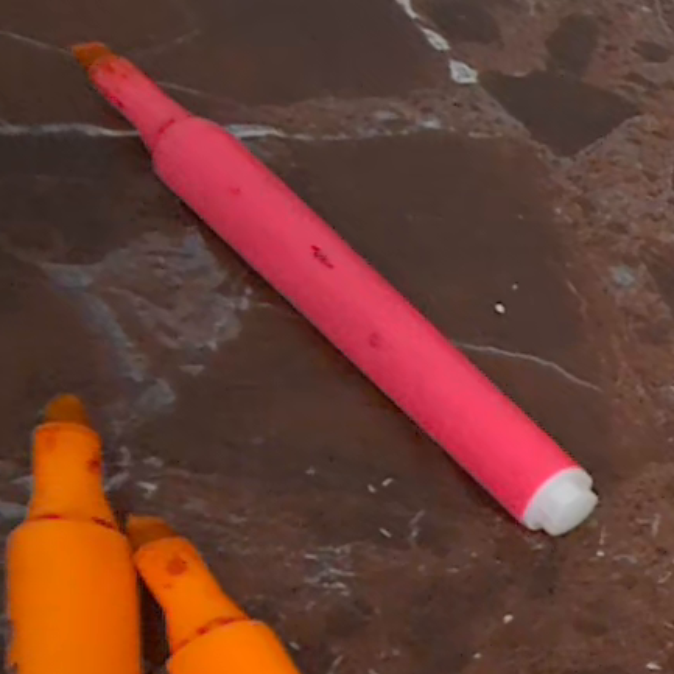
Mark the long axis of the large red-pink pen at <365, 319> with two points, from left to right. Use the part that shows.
<79, 46> and <579, 524>
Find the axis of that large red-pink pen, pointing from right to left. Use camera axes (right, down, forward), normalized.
(-0.57, -0.64, 0.51)
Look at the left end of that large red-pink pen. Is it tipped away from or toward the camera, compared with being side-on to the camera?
Away
